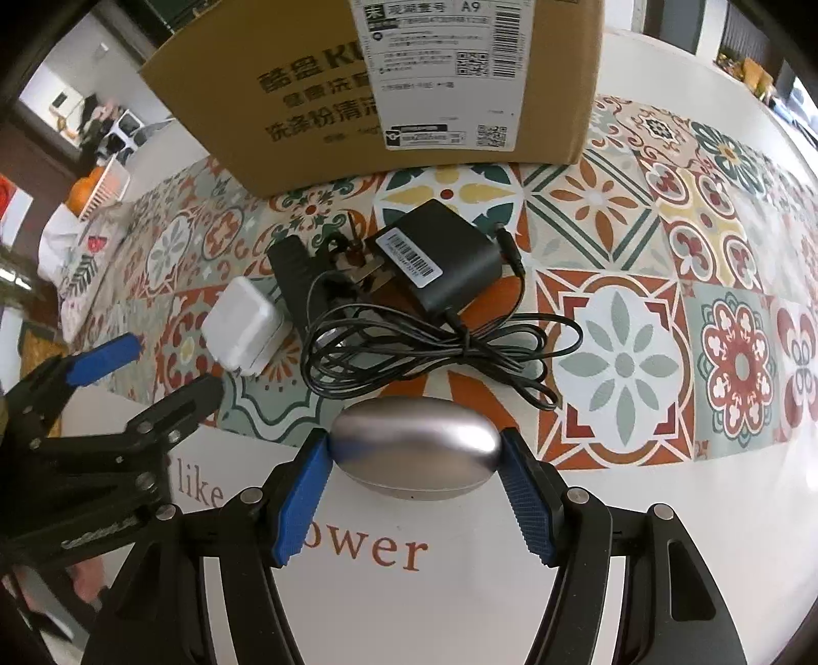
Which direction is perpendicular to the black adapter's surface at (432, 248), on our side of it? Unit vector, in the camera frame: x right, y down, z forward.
(-0.22, -0.42, -0.88)

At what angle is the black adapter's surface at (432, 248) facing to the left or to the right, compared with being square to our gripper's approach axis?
15° to the left

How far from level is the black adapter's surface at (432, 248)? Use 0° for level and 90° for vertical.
8°

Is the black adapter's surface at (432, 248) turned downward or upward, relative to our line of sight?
upward

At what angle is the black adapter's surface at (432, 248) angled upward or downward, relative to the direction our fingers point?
37° upward

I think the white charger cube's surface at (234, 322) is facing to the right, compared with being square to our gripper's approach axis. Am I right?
no

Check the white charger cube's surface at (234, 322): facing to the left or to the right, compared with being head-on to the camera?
to the left

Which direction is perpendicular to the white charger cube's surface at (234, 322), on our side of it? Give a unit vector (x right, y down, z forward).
(-0.21, -0.30, -0.93)

